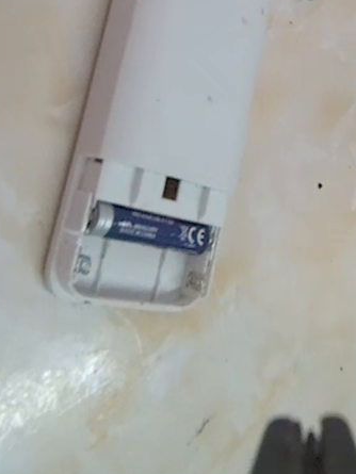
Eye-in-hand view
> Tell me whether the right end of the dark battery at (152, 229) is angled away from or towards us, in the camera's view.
away from us
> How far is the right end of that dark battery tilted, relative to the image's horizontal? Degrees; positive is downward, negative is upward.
12
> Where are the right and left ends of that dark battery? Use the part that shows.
(212, 242) and (91, 216)
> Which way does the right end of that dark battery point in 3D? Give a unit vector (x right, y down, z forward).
[0.73, 0.16, 0.66]
